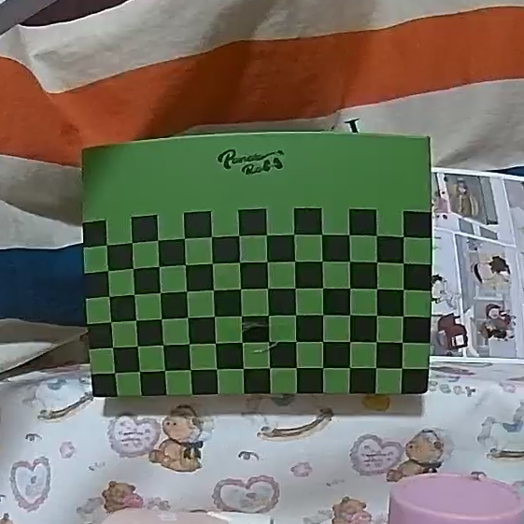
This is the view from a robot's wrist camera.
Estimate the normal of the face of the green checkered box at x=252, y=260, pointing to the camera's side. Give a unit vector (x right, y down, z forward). x=-0.04, y=0.00, z=-1.00
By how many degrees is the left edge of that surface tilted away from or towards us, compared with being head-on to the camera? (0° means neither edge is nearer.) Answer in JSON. {"direction": "away", "degrees": 3}
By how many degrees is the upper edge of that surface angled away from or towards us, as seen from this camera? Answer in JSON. {"direction": "none", "degrees": 0}
